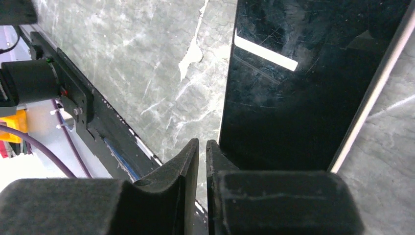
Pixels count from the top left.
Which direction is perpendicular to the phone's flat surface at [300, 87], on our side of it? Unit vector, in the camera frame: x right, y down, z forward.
(-0.64, 0.29, -0.71)
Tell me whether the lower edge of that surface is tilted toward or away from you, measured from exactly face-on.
away
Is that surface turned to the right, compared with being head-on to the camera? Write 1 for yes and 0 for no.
0
